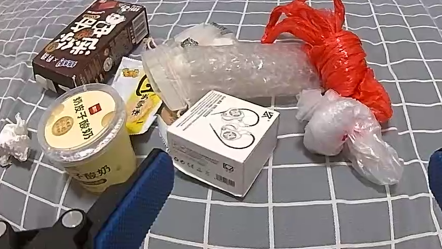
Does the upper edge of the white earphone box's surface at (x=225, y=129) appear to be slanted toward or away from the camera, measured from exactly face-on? Away
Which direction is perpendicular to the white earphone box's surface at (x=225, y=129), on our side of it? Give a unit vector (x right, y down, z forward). x=0.00, y=-0.78, z=-0.63
